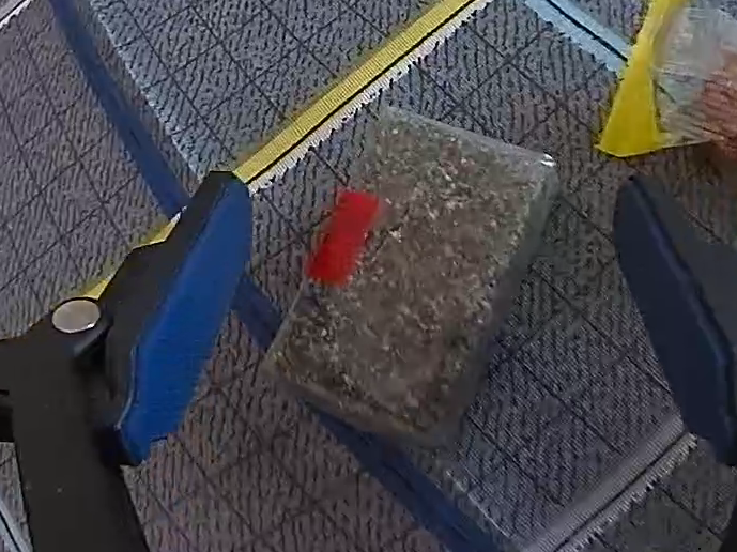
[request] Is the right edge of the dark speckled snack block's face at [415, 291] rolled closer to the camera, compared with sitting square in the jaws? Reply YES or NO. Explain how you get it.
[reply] Normal (right, down, forward): [-0.23, -0.14, -0.96]
Line between the fingertips: [1.00, 0.02, -0.09]
Result: YES
